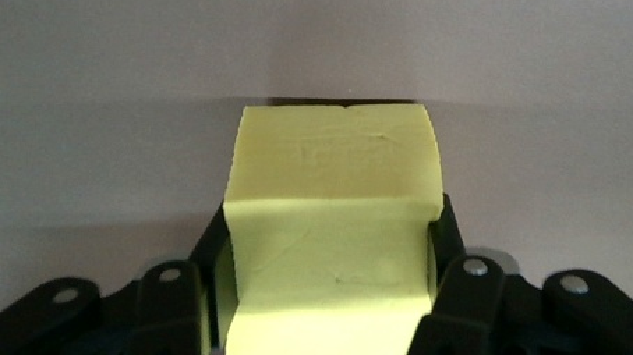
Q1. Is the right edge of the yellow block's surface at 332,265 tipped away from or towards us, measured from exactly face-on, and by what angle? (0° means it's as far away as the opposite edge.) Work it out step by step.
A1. Normal (right, down, forward): [-0.04, 0.48, -0.88]
Result: Towards us by 1°

